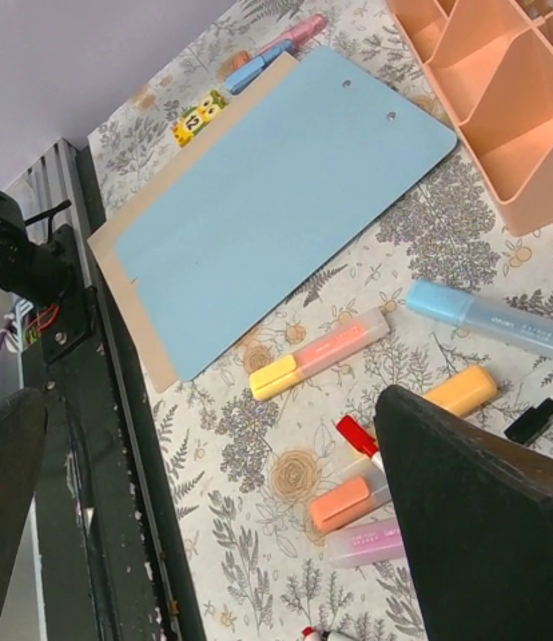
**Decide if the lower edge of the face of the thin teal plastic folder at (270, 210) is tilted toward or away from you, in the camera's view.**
Toward me

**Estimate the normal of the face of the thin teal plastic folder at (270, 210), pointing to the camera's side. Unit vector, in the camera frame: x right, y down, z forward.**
x=-0.48, y=-0.37, z=-0.80

